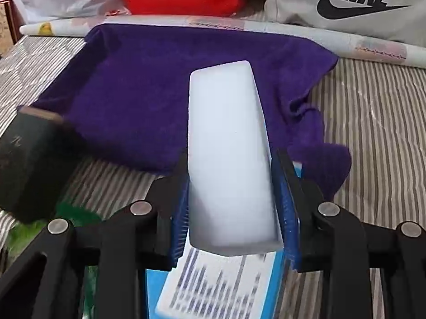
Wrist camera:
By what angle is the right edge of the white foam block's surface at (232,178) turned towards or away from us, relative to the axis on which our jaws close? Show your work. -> Normal (right, down, forward): (-0.21, -0.39, -0.90)
Line between the fingertips: (1.00, 0.01, -0.07)
Result: towards us by 9°
